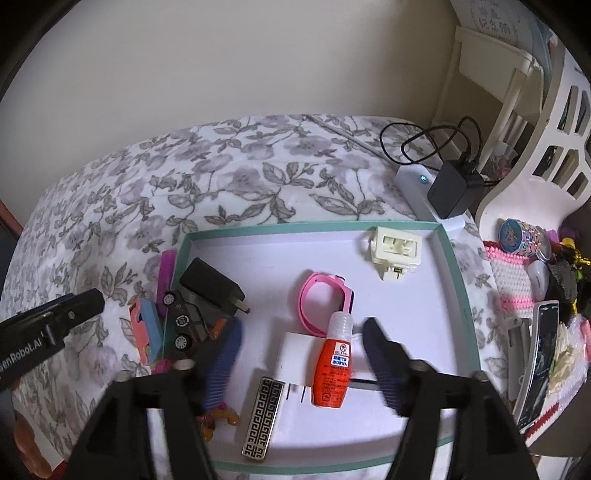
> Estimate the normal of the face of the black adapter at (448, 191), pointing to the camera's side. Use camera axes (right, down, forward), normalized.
(-0.94, 0.31, -0.14)
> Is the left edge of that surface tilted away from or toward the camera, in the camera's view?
Away from the camera
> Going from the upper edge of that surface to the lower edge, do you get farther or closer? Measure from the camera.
Farther
